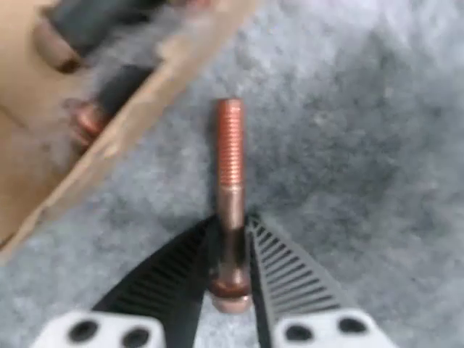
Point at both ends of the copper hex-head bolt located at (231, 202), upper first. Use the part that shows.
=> (231, 98) and (232, 312)
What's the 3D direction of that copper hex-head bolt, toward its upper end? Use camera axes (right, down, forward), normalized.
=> [-0.01, -0.99, -0.15]
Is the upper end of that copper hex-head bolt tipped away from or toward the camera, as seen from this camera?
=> toward
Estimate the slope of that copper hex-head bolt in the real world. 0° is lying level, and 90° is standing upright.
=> 8°
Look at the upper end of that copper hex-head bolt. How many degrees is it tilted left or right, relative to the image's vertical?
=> 0°
